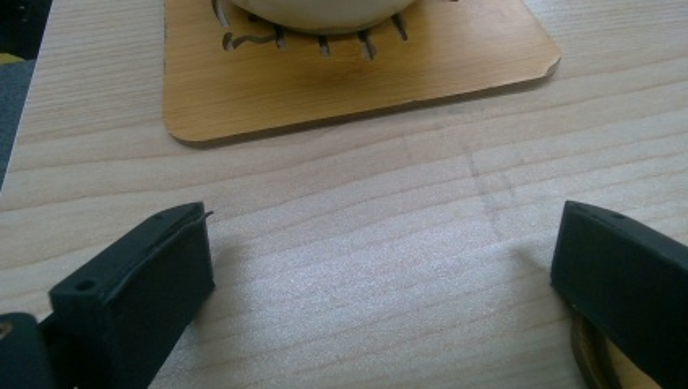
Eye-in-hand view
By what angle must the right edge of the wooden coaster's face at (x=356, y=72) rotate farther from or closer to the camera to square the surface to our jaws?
turn it farther from the camera by 1°
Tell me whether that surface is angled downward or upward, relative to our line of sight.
up
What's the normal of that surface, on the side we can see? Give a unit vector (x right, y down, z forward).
x=-0.01, y=-0.42, z=-0.91
